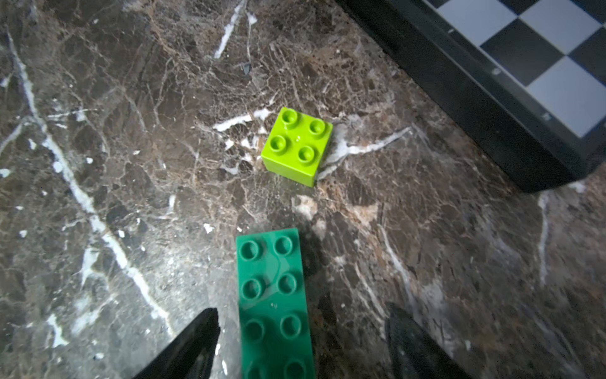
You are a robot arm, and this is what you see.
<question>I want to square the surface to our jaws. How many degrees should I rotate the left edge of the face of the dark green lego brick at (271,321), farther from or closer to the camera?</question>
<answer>turn it closer to the camera by 1 degree</answer>
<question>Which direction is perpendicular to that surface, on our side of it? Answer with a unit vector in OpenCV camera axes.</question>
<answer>(0.00, -0.34, -0.94)</answer>
